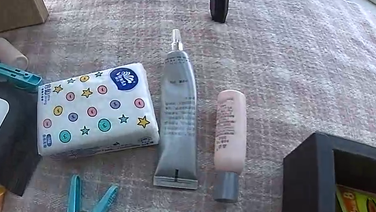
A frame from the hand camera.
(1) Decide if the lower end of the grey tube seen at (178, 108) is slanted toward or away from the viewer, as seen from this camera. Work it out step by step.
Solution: Ends: lower (174, 189); upper (176, 29)
Axis, upper to lower (right, down, forward): x=-0.01, y=0.92, z=-0.39
Result: toward
